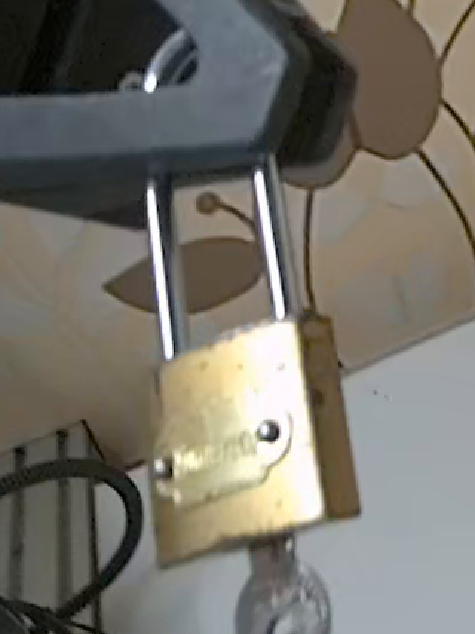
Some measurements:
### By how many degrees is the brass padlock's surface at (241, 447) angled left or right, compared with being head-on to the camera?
Left by 39 deg.

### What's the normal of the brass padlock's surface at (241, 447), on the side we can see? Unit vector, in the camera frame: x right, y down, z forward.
(-0.63, -0.08, -0.77)

